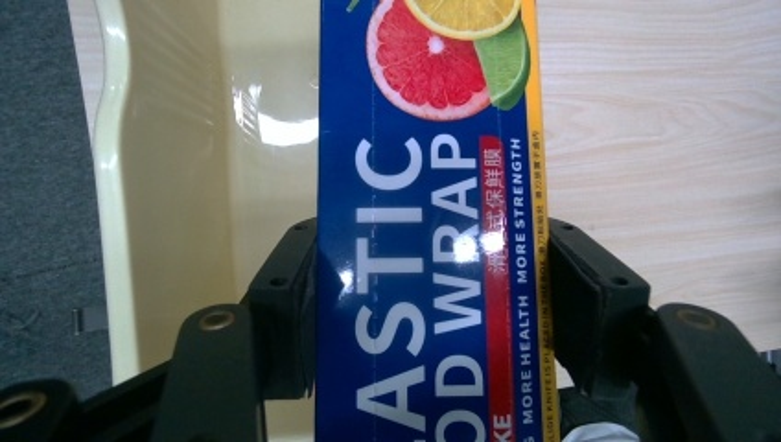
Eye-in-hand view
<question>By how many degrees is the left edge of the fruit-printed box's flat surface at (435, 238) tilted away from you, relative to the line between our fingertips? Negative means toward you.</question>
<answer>-1</answer>
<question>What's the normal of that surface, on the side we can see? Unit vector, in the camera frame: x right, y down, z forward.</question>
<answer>x=0.03, y=-0.12, z=-0.99</answer>
